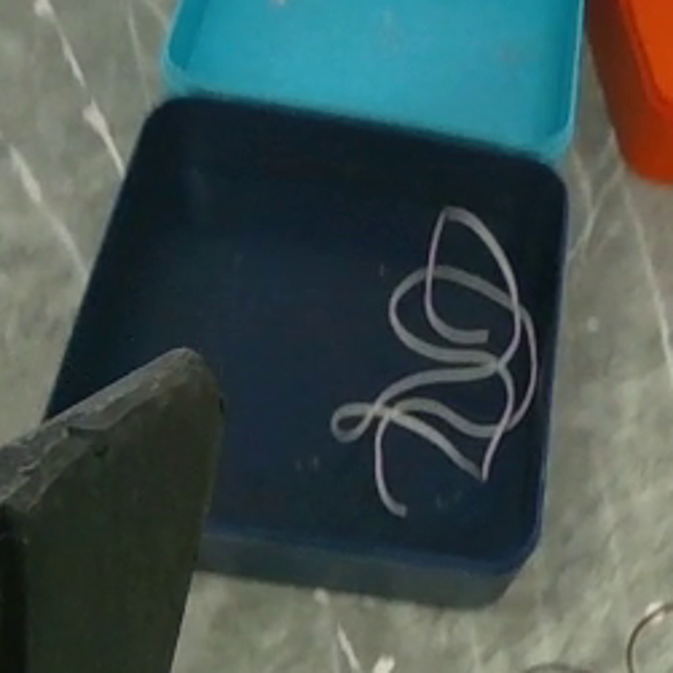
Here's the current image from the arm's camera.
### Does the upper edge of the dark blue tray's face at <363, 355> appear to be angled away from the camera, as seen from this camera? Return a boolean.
True

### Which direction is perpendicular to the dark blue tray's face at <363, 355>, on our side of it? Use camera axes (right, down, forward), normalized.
[0.04, -0.44, -0.90]

